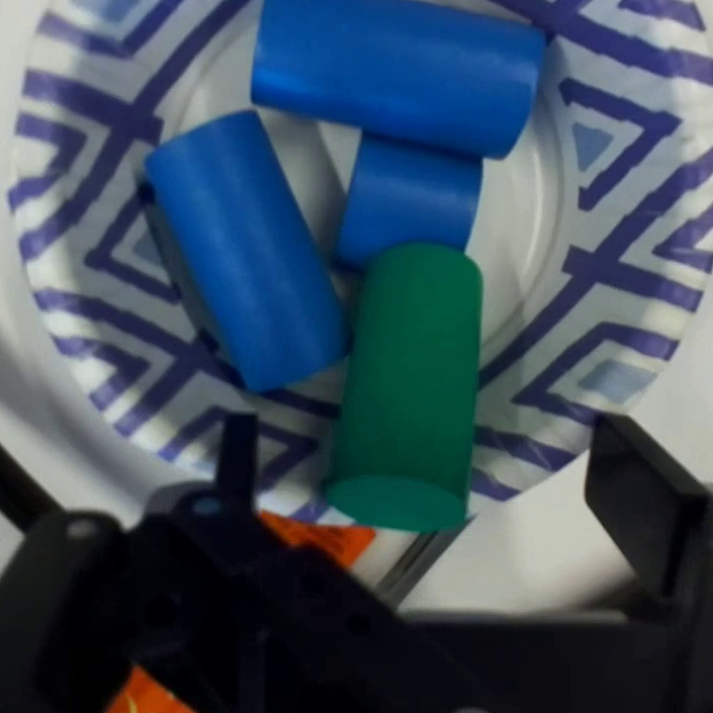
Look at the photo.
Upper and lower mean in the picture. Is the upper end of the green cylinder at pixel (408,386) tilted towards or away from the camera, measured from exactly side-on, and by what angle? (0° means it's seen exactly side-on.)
18 degrees away
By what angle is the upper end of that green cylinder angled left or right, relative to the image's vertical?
6 degrees right
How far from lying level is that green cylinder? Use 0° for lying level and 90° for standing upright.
27 degrees
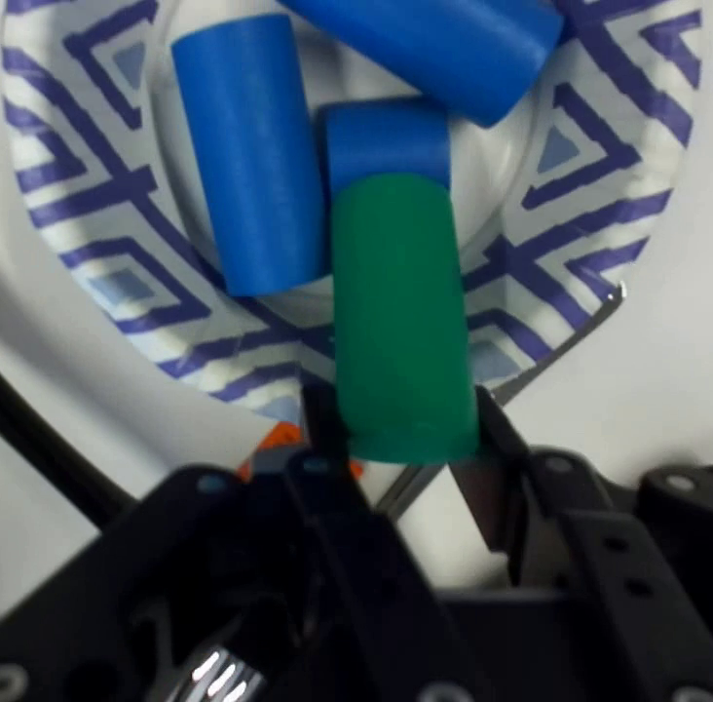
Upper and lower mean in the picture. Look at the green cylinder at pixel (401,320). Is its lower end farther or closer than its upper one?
closer
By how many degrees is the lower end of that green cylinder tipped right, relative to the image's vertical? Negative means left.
4
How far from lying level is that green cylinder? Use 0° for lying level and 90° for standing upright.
34 degrees
